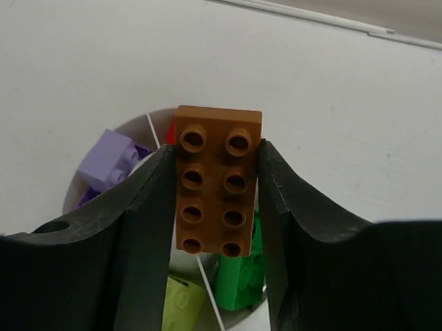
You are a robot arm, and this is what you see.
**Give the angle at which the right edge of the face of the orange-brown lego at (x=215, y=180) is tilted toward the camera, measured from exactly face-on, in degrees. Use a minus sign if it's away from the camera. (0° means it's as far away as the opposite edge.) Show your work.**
Normal (right, down, forward): x=-0.06, y=0.45, z=-0.89
Result: 5

